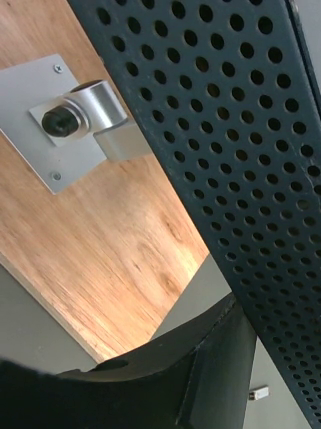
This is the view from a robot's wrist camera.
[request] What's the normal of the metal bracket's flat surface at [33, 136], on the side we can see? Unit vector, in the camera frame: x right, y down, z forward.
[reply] [0.71, -0.22, -0.67]
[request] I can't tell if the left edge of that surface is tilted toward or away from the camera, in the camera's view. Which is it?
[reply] toward
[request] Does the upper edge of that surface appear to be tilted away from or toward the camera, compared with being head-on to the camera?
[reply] away
